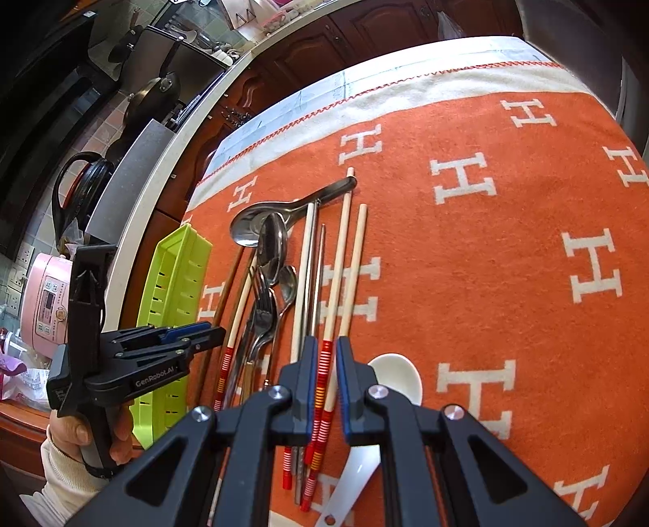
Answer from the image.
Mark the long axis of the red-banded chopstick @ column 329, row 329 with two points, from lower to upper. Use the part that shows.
column 309, row 465 and column 347, row 192
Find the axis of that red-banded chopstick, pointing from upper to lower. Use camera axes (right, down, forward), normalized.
[-0.14, 0.92, -0.36]
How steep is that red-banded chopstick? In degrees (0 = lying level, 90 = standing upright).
0°.
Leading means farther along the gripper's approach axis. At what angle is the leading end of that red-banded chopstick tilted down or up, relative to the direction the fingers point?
Up by 57°.
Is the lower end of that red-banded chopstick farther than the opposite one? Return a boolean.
False
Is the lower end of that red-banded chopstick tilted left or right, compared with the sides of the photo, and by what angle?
Left by 8°.
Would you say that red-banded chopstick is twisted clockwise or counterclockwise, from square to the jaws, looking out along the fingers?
Clockwise.
